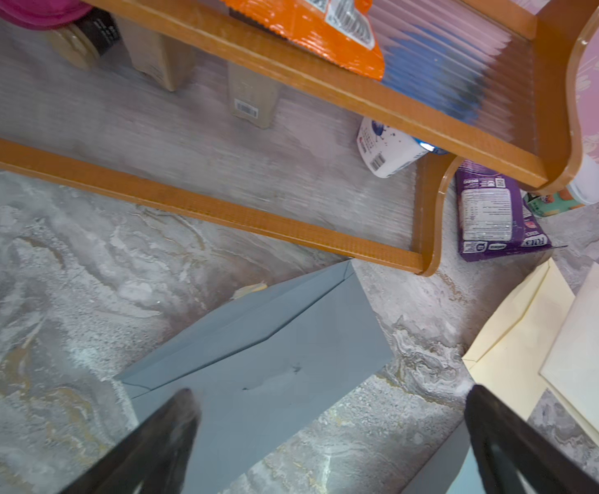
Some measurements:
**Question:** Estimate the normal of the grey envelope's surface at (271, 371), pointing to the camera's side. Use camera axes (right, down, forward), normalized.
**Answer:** [0.21, -0.21, -0.95]

